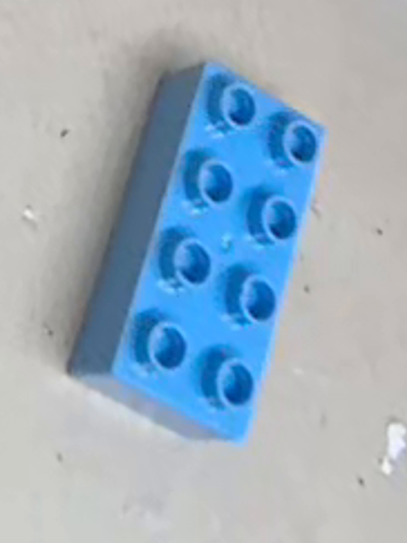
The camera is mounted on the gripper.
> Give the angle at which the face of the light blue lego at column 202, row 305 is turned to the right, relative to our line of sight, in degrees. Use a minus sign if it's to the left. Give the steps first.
Normal (right, down, forward): x=0.47, y=-0.10, z=-0.88
Result: 28
